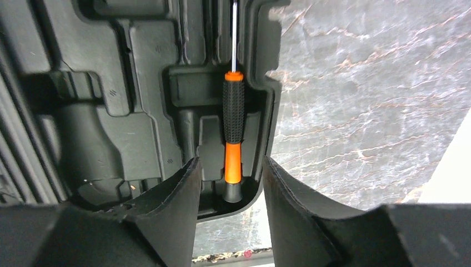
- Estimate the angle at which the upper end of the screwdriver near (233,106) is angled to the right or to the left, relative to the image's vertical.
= To the right by 1°.
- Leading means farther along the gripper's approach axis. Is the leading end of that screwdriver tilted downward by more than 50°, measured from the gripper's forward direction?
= No.
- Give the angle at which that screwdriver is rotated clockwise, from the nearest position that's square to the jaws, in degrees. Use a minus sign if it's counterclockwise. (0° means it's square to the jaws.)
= 1
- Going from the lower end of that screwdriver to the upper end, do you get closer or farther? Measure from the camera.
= Closer.
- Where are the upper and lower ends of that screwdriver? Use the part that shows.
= (234,0) and (232,202)
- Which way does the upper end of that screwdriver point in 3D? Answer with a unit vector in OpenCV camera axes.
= [0.01, -0.90, -0.43]
